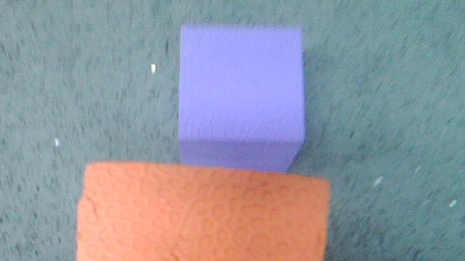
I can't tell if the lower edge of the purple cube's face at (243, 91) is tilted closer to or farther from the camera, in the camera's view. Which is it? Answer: Closer
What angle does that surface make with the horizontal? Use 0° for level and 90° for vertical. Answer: 2°
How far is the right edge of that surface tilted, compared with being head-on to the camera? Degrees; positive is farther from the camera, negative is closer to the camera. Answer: 3
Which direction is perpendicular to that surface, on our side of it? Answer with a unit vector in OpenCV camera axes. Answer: (0.03, -0.41, -0.91)
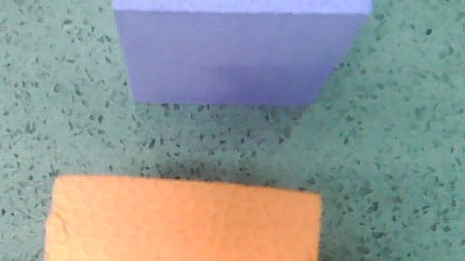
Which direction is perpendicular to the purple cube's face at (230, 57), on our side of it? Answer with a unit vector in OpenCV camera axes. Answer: (-0.03, 0.96, -0.29)
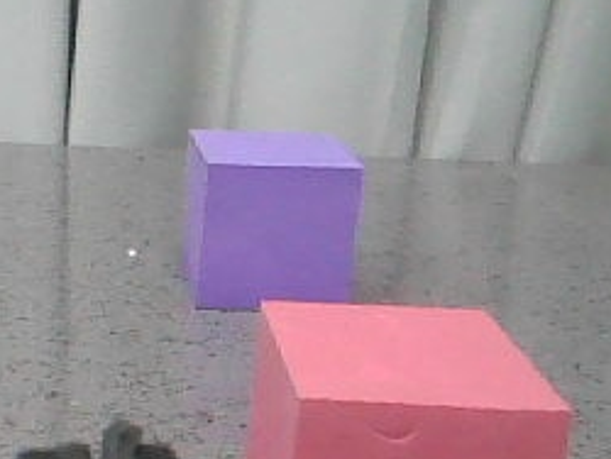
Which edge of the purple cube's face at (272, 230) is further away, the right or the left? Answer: Right
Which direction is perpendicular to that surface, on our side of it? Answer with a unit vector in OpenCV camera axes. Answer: (0.20, 0.33, -0.92)
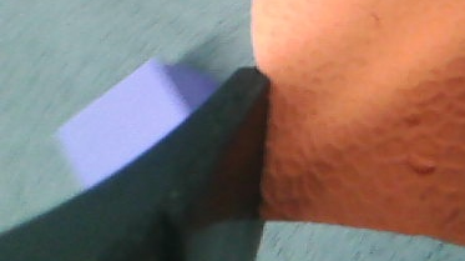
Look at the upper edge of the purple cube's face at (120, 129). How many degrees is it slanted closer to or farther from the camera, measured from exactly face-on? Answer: 9° farther
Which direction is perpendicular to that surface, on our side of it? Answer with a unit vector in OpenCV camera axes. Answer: (-0.46, -0.10, -0.88)
